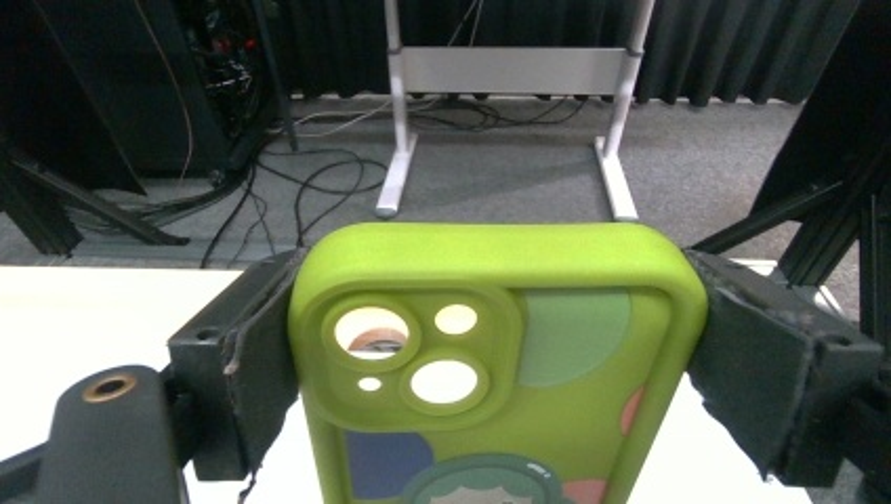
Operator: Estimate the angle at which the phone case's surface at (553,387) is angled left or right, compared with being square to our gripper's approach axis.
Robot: right by 3°
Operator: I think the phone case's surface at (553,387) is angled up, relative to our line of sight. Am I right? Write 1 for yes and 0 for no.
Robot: 0
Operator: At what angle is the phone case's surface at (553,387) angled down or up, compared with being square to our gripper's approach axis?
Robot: down by 7°
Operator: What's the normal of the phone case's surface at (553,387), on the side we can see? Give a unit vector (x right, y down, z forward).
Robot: (0.06, 0.43, -0.90)
